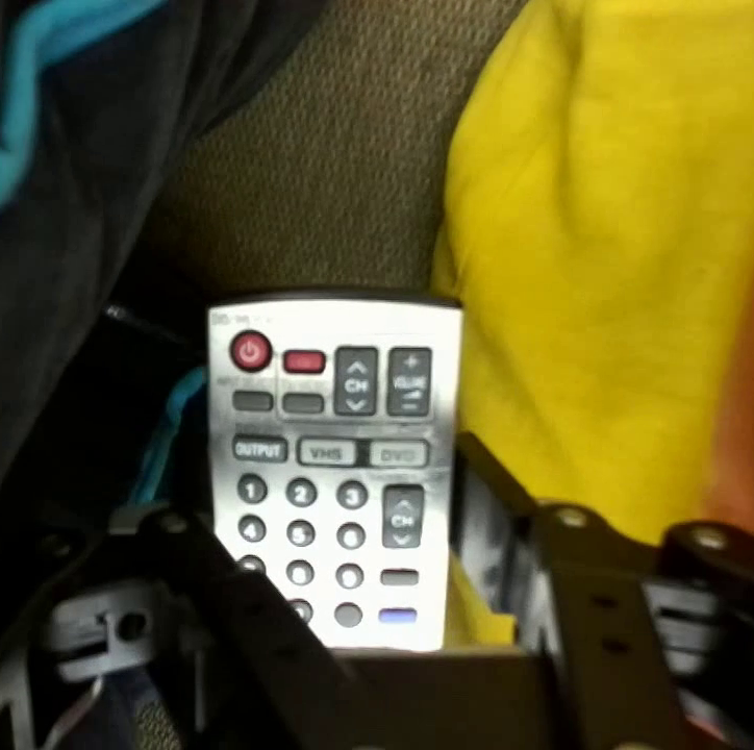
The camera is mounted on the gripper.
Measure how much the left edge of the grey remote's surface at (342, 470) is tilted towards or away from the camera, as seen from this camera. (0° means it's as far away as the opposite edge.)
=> 1 degree towards the camera
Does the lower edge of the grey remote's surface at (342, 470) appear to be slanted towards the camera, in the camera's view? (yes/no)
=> no
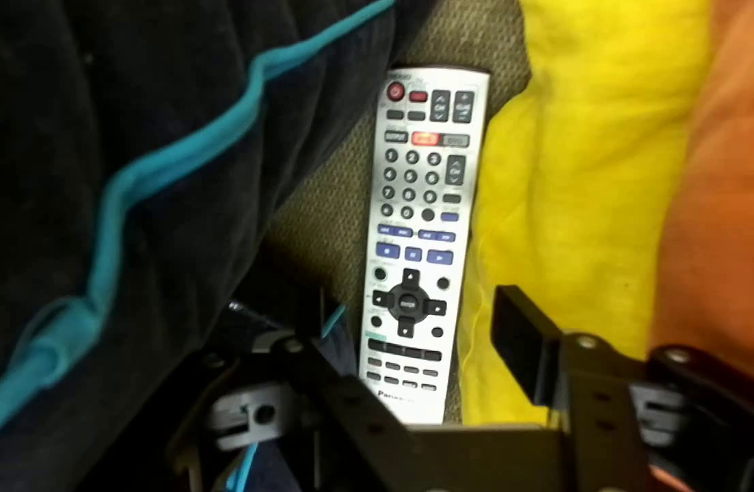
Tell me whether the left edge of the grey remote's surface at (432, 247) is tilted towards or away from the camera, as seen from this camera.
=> away from the camera
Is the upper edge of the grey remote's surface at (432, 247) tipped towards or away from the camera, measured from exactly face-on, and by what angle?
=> 16 degrees towards the camera
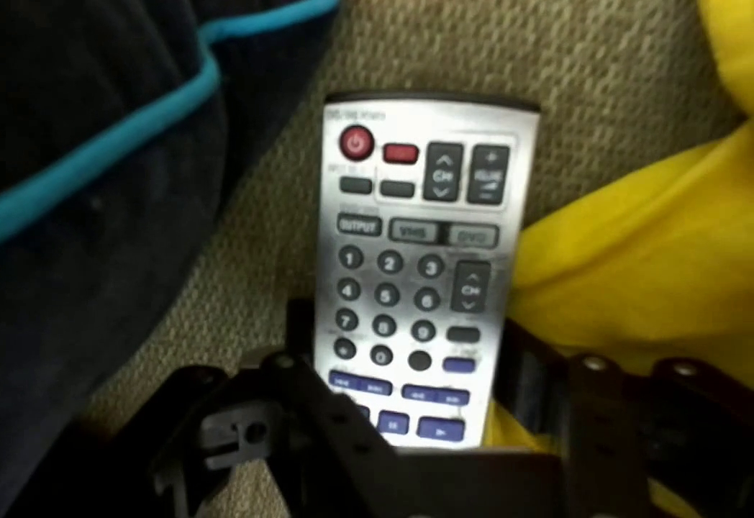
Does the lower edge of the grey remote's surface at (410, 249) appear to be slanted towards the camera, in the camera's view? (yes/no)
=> no
